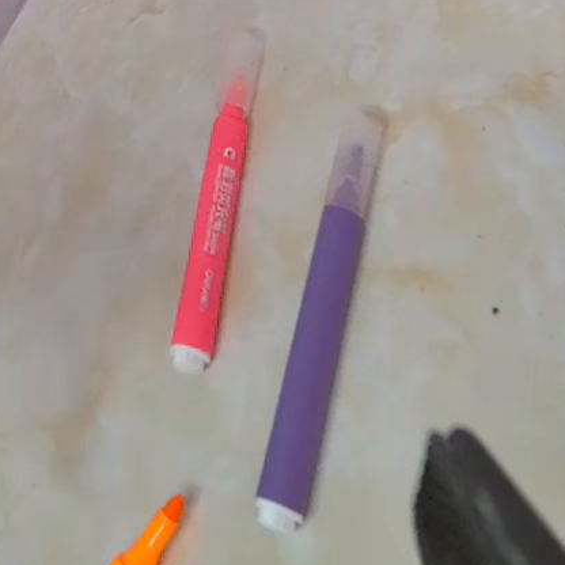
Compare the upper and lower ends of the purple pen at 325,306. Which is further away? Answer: the upper end
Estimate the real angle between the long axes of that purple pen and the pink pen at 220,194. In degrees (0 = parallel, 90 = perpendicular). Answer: 9 degrees
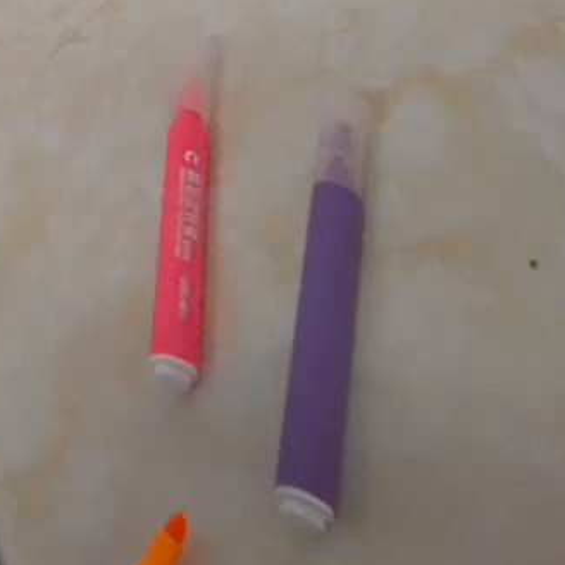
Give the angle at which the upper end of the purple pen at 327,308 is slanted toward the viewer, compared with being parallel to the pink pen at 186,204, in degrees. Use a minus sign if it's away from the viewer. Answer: 7
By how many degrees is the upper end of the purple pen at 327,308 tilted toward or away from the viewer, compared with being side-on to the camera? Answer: 29 degrees away from the viewer
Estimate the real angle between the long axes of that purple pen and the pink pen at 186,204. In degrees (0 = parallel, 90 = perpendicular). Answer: 10 degrees
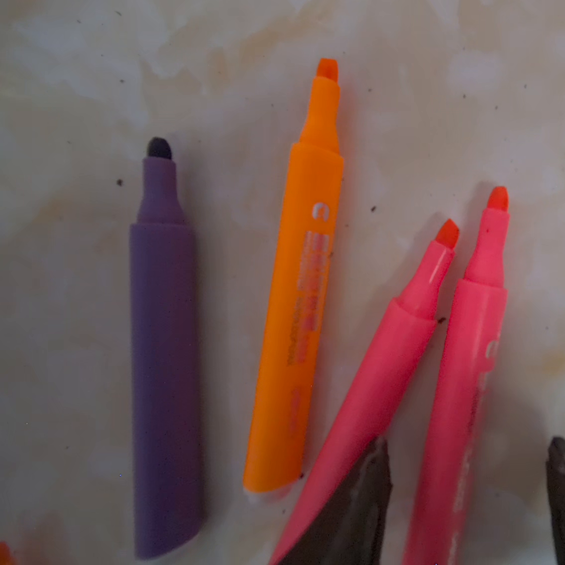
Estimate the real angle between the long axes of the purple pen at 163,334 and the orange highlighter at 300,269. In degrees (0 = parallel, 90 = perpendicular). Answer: 10 degrees
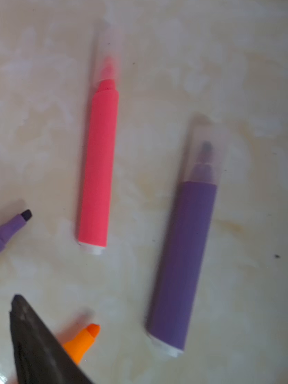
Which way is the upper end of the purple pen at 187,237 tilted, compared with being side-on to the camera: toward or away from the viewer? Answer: away from the viewer
